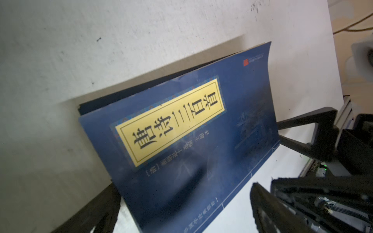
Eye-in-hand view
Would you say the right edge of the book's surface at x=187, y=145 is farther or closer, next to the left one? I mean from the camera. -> farther
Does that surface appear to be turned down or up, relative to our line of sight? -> down
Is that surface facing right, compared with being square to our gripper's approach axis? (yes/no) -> yes
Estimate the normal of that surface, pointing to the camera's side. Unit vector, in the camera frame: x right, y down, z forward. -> [0.46, 0.08, -0.88]
